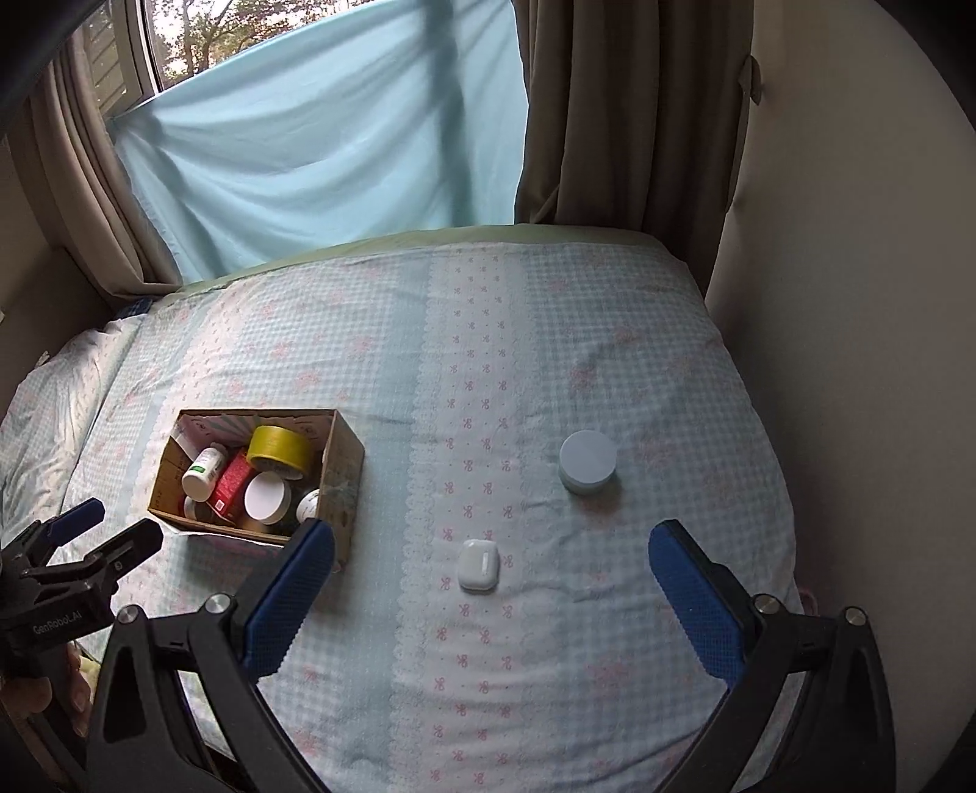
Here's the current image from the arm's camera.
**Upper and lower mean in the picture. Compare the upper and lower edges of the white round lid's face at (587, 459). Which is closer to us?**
The lower edge

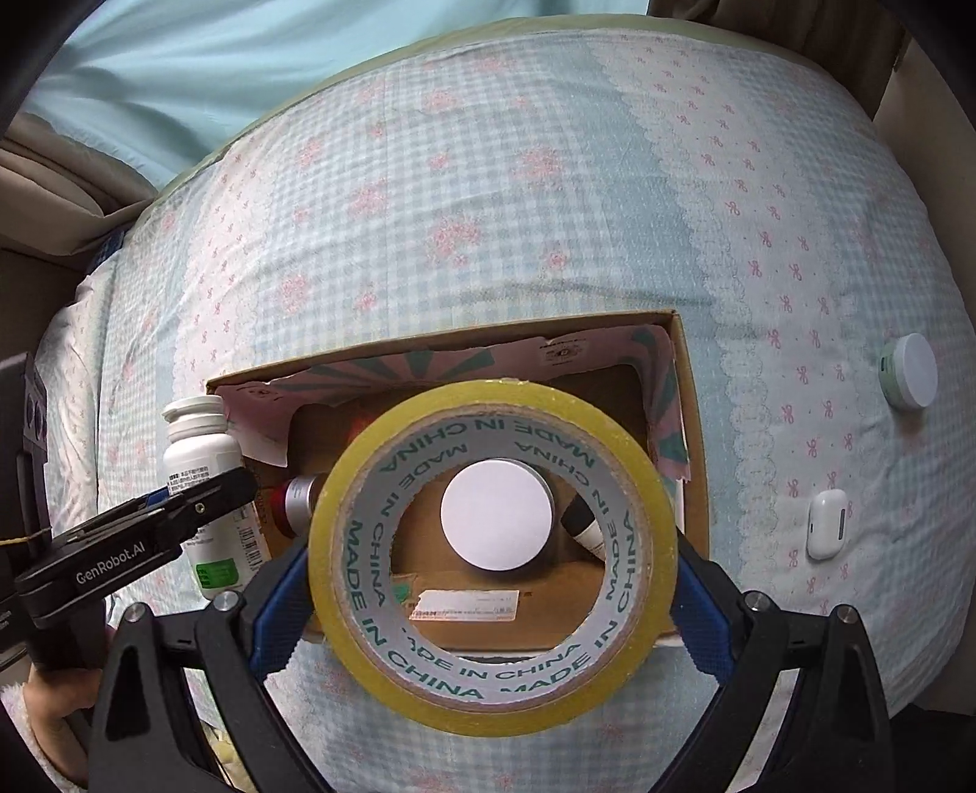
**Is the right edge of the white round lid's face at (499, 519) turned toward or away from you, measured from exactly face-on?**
Toward me

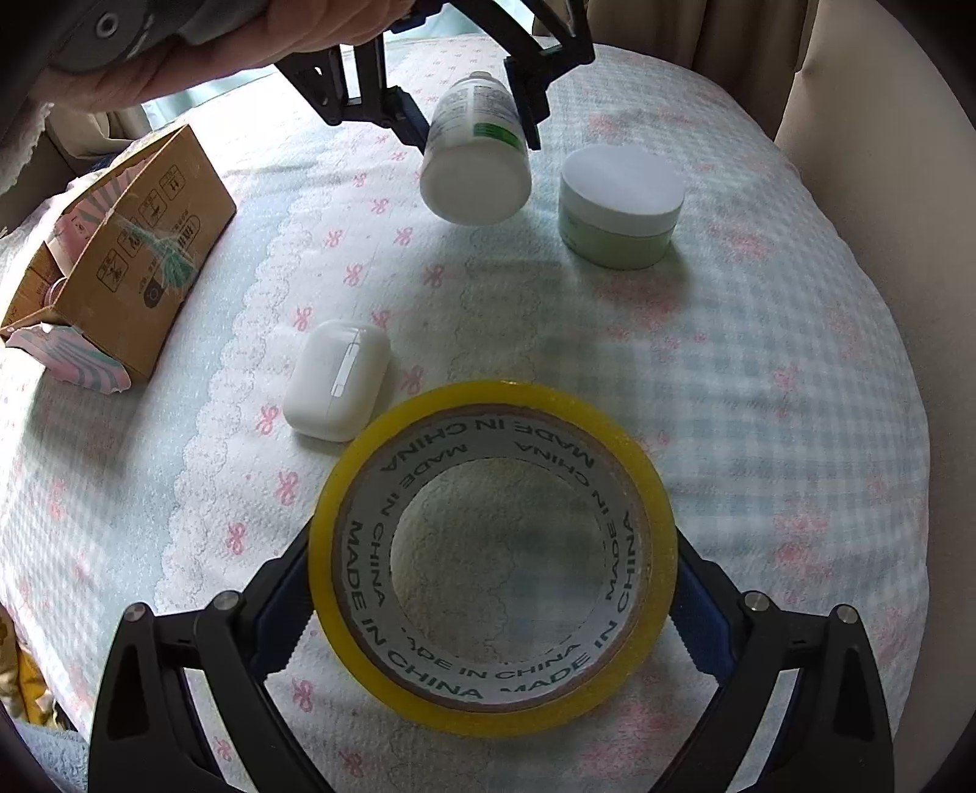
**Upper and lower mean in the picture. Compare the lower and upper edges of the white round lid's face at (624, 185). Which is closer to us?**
The lower edge

